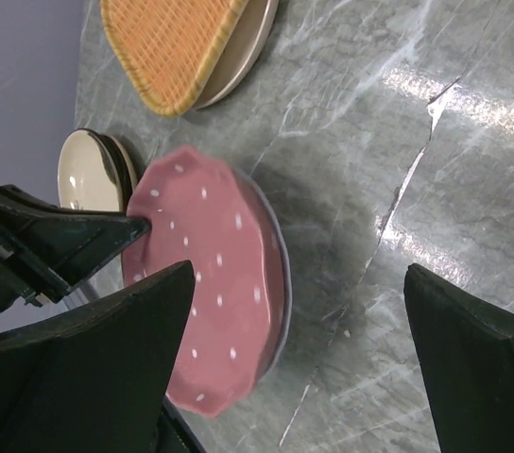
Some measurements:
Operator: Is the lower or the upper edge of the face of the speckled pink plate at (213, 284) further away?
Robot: lower
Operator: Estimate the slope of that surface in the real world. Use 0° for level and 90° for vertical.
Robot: 2°
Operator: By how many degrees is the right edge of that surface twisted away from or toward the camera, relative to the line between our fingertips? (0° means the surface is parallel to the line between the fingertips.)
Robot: 40° toward
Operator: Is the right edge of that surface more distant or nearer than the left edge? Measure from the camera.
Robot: nearer
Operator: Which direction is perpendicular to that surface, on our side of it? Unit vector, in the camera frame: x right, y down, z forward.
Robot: (-0.75, 0.10, -0.66)
